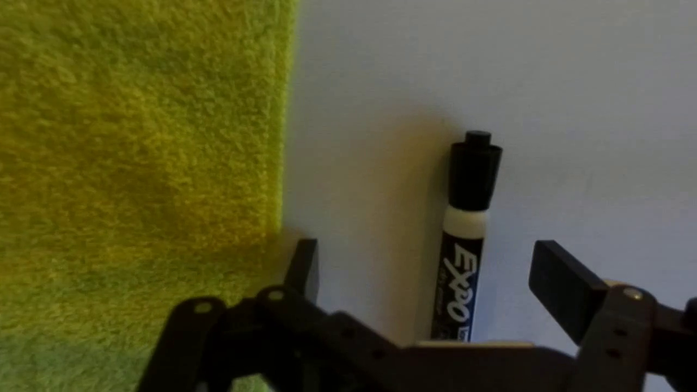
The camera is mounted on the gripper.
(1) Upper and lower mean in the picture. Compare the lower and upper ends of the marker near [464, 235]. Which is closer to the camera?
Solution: Upper
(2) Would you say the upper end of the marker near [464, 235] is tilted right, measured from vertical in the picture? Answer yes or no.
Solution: Yes
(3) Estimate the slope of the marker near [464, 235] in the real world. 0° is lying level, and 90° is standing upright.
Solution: 0°
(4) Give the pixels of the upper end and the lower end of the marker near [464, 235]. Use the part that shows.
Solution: [479, 130] and [448, 342]
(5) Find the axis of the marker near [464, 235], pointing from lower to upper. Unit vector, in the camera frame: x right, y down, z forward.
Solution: (0.04, -0.95, -0.30)
